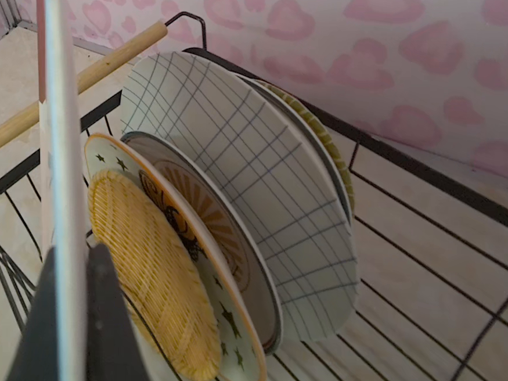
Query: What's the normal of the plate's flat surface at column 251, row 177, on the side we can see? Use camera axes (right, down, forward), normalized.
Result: x=-0.62, y=0.48, z=-0.61
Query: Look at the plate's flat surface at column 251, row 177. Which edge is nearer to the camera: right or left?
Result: right
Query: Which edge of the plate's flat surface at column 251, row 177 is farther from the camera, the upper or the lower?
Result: lower
